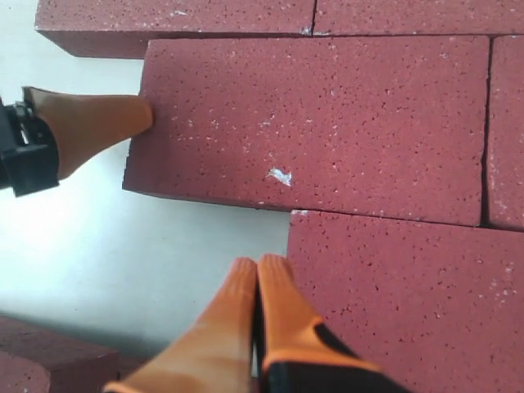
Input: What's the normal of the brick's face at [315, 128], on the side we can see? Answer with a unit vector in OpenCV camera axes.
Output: (-0.25, -0.13, -0.96)
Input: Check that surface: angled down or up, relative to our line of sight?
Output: Up
